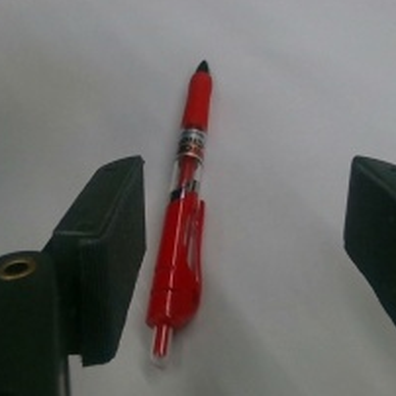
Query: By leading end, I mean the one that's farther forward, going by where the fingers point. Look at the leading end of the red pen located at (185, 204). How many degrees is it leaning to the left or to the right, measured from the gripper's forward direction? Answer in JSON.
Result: {"direction": "right", "degrees": 4}
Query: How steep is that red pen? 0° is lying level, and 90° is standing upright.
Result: 1°
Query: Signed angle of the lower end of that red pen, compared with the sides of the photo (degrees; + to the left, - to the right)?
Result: 7
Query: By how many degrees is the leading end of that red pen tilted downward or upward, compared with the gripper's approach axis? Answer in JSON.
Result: {"direction": "up", "degrees": 29}
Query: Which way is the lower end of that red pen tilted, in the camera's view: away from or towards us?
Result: towards
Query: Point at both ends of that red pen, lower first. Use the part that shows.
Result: (167, 358) and (201, 61)
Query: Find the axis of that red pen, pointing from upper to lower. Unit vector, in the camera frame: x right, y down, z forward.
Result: (-0.07, 0.79, -0.61)
